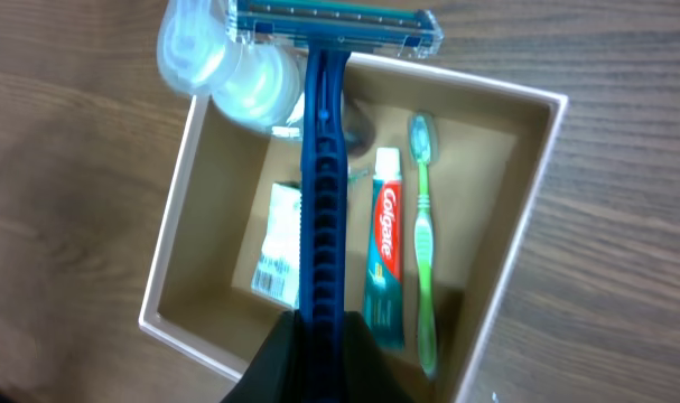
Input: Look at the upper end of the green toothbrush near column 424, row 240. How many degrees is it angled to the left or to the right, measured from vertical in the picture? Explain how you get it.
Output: Ends: upper column 421, row 113; lower column 427, row 377
Result: left by 1°
